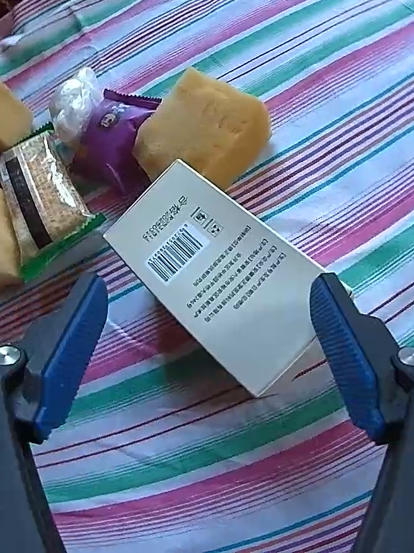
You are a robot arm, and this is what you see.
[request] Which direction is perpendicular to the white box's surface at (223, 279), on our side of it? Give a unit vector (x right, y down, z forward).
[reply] [-0.30, -0.28, -0.91]
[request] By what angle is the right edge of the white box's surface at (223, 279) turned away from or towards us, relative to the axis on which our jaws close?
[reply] 18° towards
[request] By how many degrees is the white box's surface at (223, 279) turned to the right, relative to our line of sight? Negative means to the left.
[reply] -16
